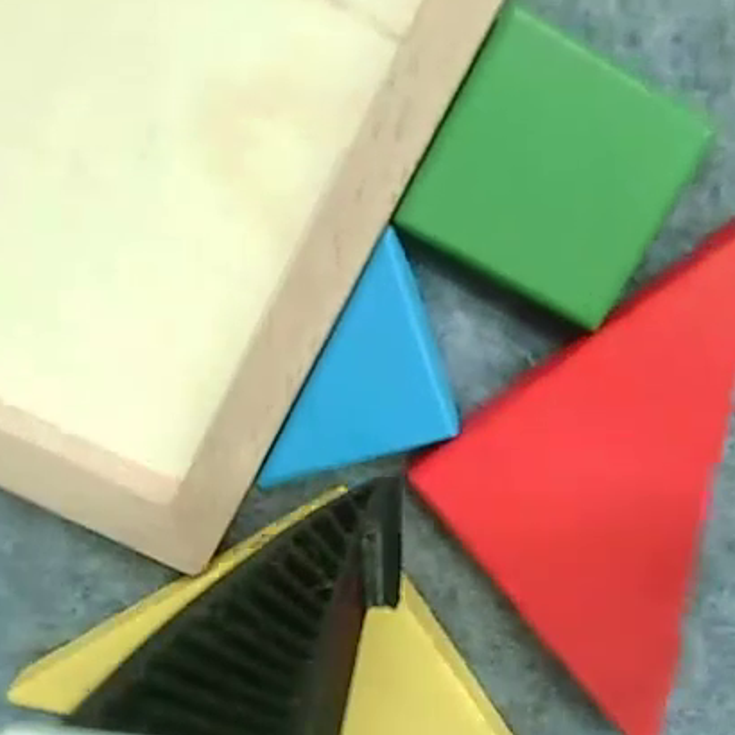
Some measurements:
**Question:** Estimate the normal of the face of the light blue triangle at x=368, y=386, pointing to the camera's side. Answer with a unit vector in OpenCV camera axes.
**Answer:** [-0.15, 0.25, -0.96]

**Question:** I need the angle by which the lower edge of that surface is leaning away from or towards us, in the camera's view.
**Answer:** Away by 16 degrees

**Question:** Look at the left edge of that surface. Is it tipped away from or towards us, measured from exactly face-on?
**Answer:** Away

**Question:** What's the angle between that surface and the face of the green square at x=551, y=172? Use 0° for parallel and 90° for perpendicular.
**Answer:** 3 degrees

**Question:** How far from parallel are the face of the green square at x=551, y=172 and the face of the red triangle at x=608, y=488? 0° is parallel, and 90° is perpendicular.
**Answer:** 1 degree

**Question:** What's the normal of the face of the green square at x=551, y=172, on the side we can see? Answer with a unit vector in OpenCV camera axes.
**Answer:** [-0.10, 0.27, -0.96]

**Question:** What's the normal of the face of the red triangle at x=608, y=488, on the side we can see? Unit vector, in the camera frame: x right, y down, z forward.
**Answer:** [-0.12, 0.26, -0.96]

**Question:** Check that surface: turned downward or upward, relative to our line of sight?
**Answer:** Down

